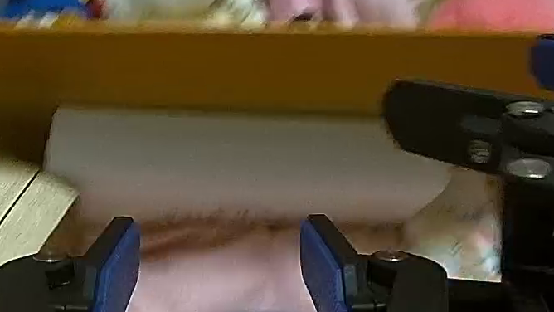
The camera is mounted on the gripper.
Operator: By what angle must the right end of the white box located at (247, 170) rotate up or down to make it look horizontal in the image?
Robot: Turn it 2° up
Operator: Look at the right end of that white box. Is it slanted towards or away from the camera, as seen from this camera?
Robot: Away from the camera
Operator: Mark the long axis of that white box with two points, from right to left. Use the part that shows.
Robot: (450, 174) and (45, 159)
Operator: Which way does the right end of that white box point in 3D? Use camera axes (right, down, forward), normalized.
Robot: (0.97, 0.04, 0.24)
